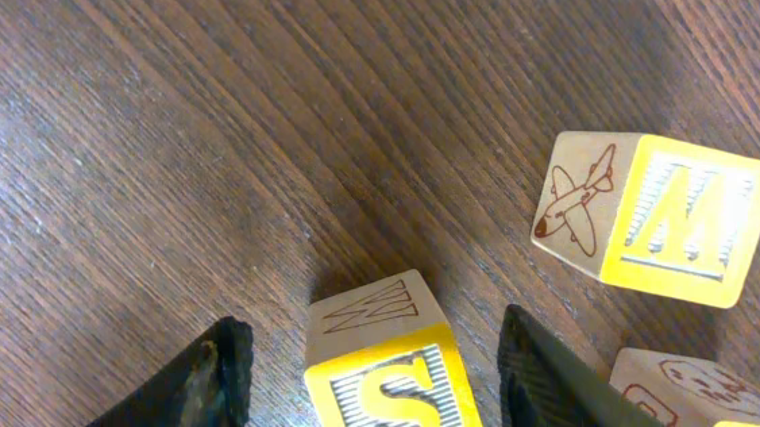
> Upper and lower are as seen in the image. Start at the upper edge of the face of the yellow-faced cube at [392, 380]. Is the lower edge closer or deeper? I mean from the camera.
deeper
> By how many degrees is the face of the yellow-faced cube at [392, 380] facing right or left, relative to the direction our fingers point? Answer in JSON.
{"direction": "right", "degrees": 2}
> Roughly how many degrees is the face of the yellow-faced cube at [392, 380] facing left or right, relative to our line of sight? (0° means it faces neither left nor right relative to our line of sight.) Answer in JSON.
{"direction": "right", "degrees": 6}
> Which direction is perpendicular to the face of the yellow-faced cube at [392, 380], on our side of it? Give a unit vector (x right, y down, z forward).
(0.07, 0.20, -0.98)
